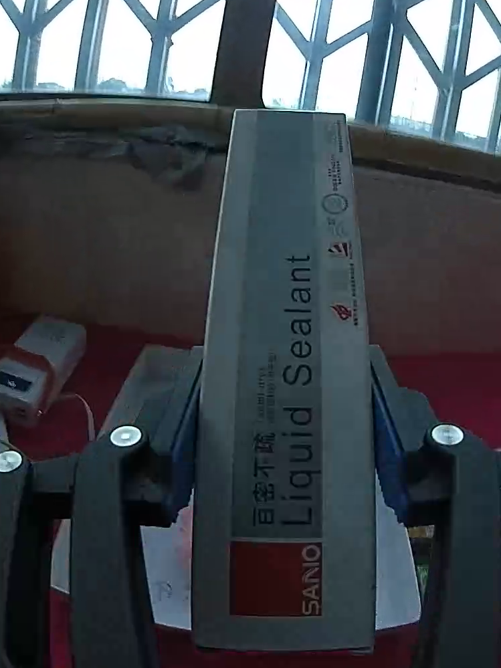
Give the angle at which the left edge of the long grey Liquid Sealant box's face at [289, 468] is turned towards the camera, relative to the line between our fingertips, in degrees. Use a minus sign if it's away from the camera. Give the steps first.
Normal (right, down, forward): x=-0.07, y=-0.44, z=-0.89
Line between the fingertips: x=1.00, y=0.01, z=-0.07
Result: -1
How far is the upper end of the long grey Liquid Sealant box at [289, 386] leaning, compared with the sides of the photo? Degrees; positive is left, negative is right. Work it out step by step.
Ends: upper [291, 110]; lower [286, 655]
Result: -1
